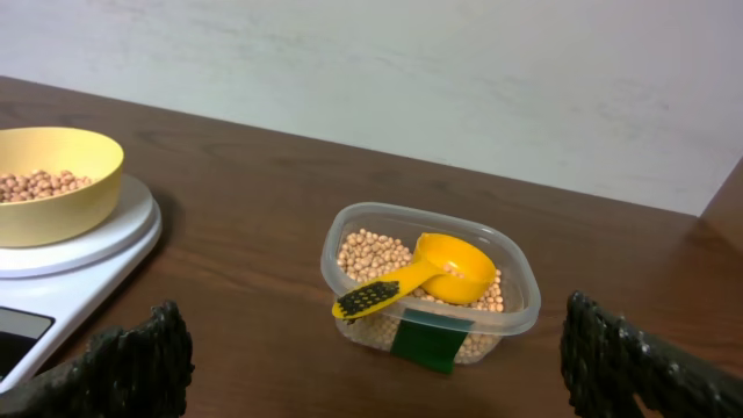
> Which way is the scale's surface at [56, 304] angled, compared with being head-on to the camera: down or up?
up
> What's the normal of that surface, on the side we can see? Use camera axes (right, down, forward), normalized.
[0.21, -0.79, -0.58]
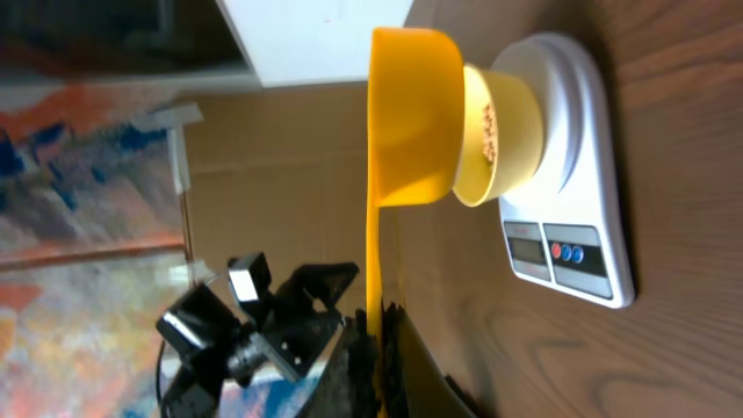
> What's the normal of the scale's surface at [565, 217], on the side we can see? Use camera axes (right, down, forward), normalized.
[-0.96, 0.24, -0.13]
